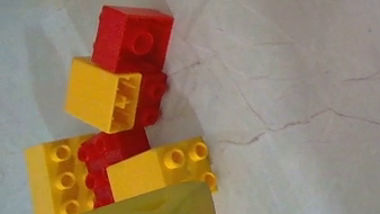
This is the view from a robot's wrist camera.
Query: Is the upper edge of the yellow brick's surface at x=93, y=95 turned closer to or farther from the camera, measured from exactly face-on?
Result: Closer.
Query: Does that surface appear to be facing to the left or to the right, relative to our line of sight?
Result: Left.
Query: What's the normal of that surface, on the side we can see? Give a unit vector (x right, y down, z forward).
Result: [-0.70, 0.12, -0.70]
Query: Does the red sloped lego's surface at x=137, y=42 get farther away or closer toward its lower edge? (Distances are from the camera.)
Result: Farther away.
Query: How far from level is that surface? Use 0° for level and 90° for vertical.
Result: 89 deg.
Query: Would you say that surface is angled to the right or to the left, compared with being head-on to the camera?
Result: Right.
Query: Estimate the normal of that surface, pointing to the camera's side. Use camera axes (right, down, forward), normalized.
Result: [0.67, 0.38, -0.64]
